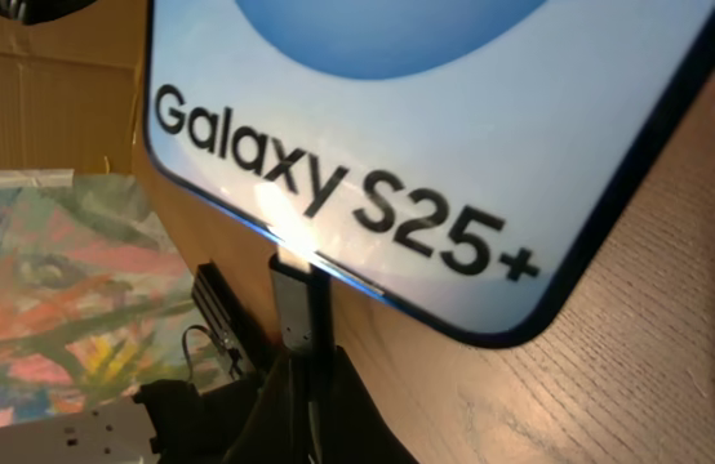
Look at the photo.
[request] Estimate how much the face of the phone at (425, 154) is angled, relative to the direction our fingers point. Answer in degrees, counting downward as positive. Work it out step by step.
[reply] Normal (right, down, forward): [-0.44, 0.22, -0.87]
Fingers: [-0.12, -0.42, 0.90]
Result: -9
